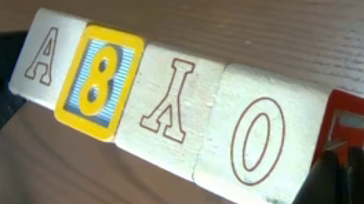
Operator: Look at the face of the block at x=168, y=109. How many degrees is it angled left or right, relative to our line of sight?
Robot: 43 degrees left.
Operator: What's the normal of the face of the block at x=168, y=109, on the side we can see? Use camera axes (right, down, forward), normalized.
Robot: x=-0.65, y=-0.16, z=-0.74
